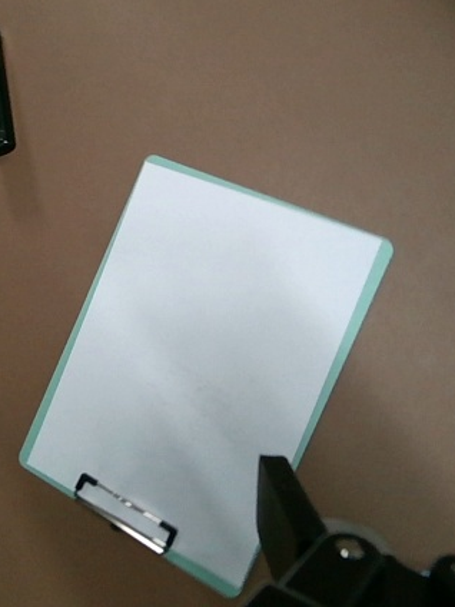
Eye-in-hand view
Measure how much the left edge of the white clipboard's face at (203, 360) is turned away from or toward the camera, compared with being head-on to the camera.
12° away
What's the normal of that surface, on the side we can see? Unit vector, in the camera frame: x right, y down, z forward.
(-0.17, -0.05, -0.98)
